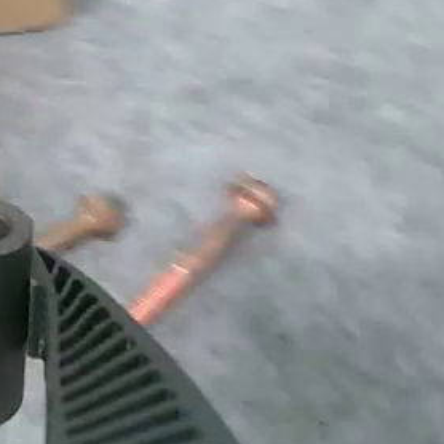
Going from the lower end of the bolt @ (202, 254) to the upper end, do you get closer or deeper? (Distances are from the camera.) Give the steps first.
Ends: upper (269, 187); lower (137, 320)
Axis, lower to upper (right, down, forward): [0.65, -0.68, 0.35]
Result: Deeper.
